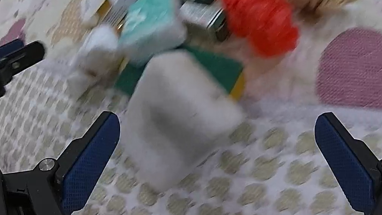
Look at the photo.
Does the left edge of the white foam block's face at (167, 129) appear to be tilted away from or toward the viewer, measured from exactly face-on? Away
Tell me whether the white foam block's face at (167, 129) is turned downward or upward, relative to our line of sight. Down
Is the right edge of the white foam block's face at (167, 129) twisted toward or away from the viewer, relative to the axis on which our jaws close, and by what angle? 31° toward
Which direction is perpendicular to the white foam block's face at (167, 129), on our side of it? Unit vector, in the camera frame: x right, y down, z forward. (-0.59, 0.23, -0.77)
